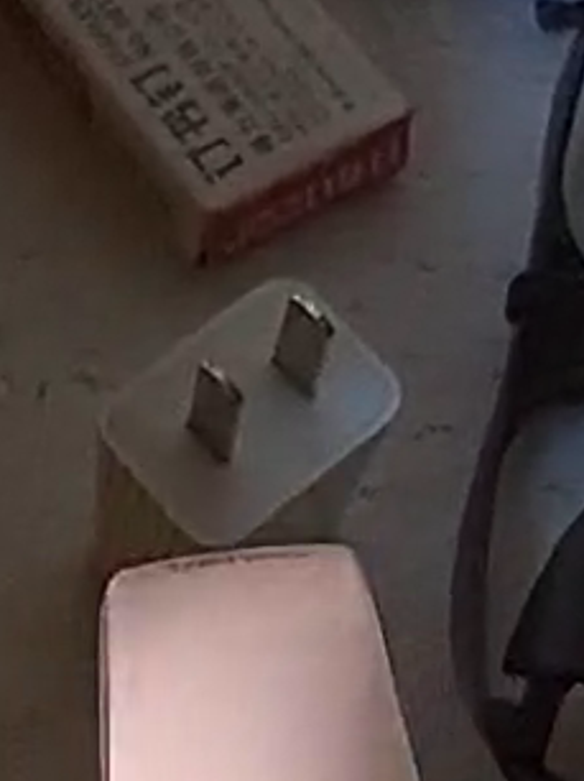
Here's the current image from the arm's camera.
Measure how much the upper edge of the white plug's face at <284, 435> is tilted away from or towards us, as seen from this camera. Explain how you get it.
Normal (right, down, forward): (0.17, -0.36, -0.92)
Result: away by 20 deg

